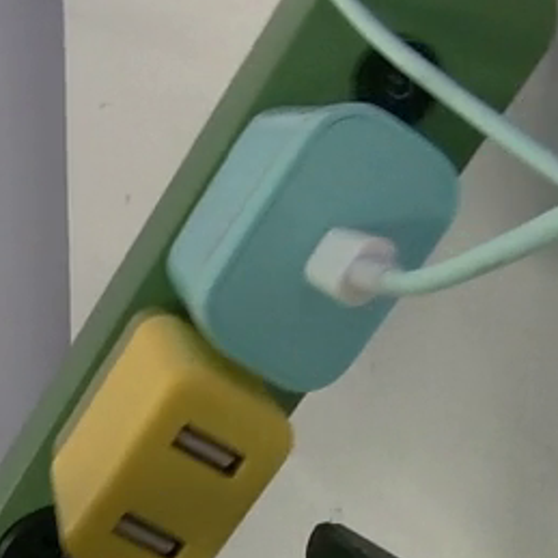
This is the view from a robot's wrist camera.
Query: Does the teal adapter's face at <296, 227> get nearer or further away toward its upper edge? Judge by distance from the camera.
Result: nearer
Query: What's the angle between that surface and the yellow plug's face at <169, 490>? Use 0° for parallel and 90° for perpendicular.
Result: 7°
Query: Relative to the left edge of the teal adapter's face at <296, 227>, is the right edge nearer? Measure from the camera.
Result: no
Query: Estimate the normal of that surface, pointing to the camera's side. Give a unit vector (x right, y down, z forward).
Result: [0.21, 0.20, -0.96]
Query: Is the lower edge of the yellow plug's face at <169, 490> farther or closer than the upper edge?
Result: farther
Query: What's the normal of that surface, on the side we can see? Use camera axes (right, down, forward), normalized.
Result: [0.16, 0.31, -0.94]
